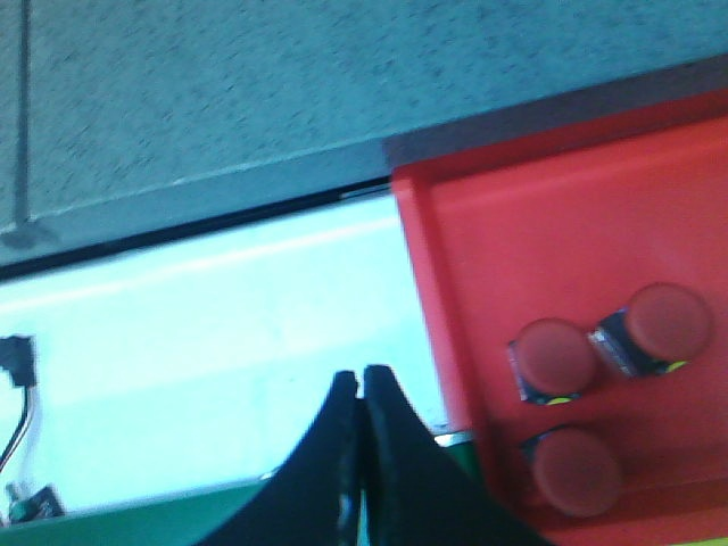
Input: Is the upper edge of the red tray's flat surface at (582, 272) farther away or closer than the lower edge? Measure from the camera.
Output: farther away
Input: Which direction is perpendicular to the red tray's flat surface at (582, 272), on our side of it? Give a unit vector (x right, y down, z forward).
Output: (-0.19, -0.27, -0.94)
